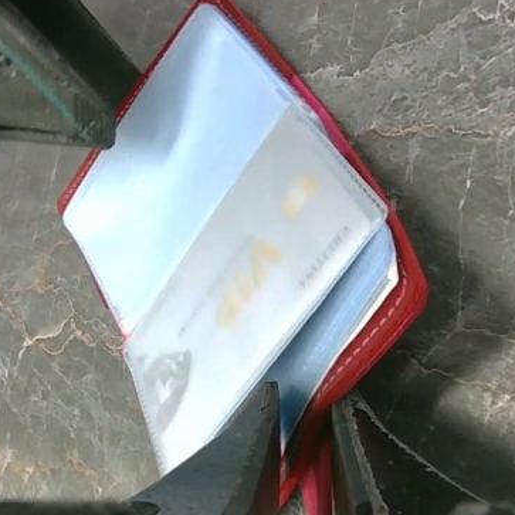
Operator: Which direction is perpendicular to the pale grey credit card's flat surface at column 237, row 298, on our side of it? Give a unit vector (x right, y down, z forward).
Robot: x=-0.73, y=-0.29, z=-0.62
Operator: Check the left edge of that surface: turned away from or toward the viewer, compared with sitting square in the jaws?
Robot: Away from the viewer
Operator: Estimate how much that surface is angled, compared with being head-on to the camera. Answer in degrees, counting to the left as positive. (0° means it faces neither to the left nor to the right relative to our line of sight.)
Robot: 51
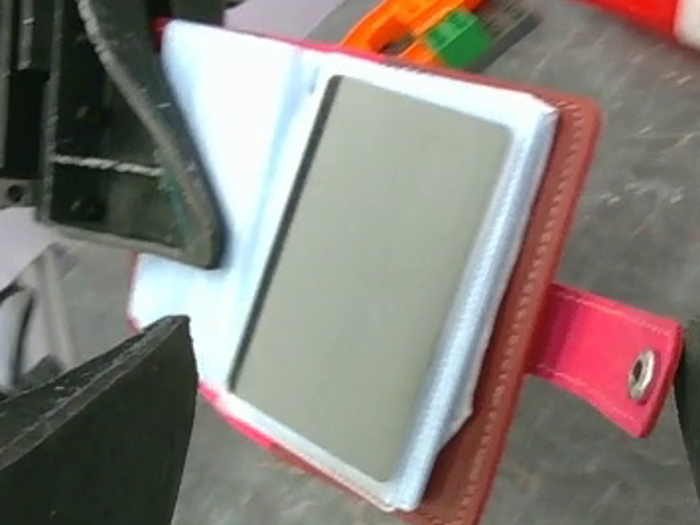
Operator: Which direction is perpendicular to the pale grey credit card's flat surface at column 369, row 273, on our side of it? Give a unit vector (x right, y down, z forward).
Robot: x=-0.60, y=-0.09, z=-0.79
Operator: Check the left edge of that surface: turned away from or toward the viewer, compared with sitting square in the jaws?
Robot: Away from the viewer
